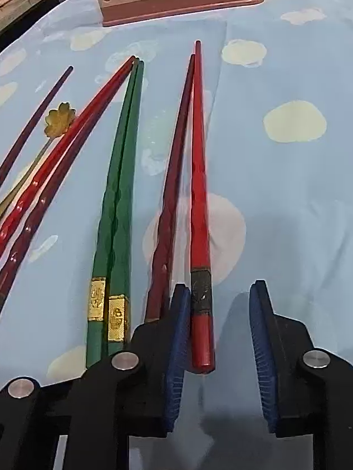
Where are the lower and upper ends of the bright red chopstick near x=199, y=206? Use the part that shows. x=204, y=373 and x=197, y=40
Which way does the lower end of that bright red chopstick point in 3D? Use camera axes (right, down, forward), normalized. [-0.02, 0.83, -0.56]
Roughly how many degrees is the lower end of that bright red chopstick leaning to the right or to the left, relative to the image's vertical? 1 deg right
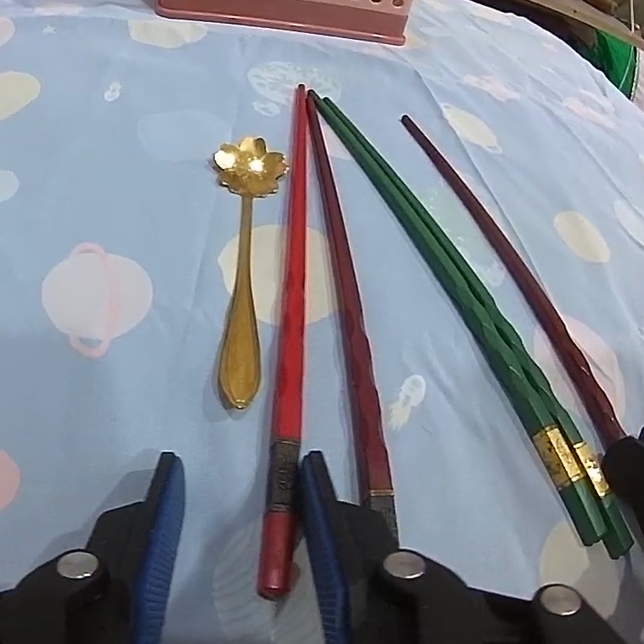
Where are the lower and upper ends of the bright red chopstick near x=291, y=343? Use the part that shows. x=272, y=600 and x=301, y=86
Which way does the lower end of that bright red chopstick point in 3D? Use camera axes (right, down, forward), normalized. [-0.01, 0.78, -0.63]
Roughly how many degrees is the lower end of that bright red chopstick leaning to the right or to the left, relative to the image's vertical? 3 deg left
